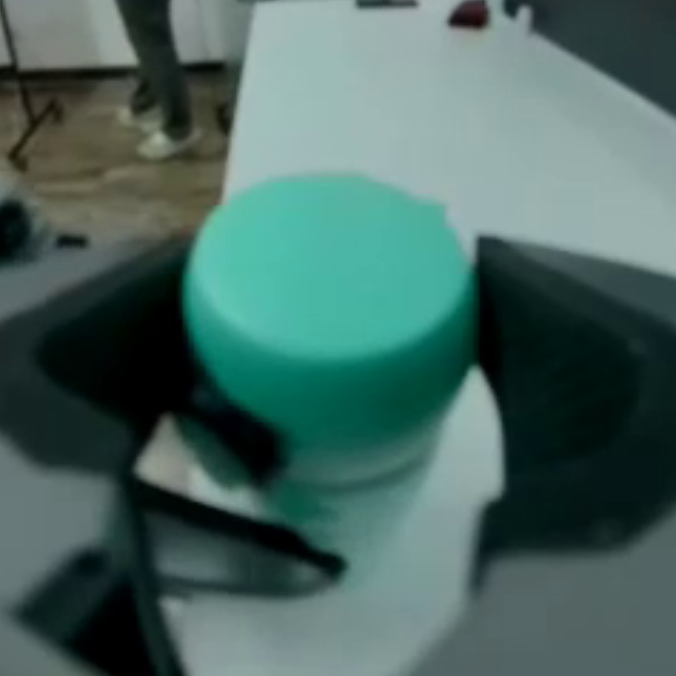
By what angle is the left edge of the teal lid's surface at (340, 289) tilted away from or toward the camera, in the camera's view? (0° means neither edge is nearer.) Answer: toward by 6°
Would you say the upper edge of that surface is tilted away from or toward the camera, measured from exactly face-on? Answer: away
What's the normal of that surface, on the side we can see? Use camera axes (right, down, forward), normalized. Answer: [0.10, -0.33, -0.94]
